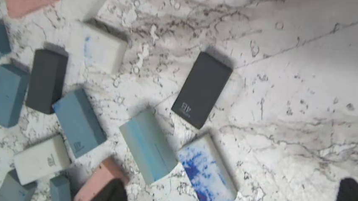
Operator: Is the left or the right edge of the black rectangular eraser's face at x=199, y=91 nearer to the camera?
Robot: right
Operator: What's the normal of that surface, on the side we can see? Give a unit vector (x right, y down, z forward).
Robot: [-0.33, 0.16, -0.93]
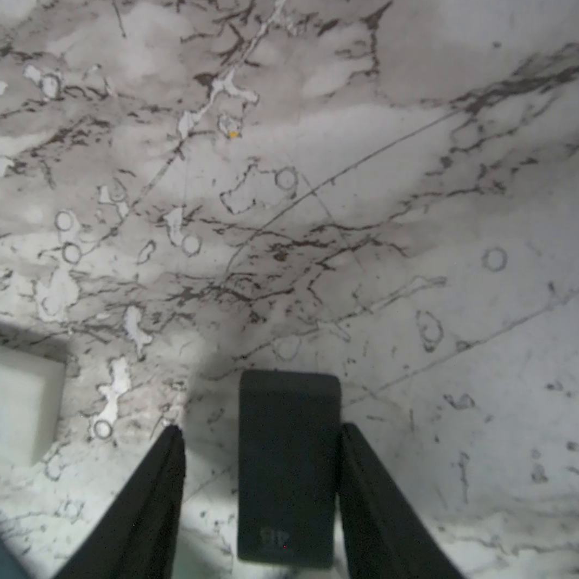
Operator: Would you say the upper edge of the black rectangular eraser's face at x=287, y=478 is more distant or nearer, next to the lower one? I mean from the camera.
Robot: nearer
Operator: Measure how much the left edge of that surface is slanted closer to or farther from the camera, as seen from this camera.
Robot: closer by 3°
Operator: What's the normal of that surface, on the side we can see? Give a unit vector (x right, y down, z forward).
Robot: [0.05, 0.11, -0.99]
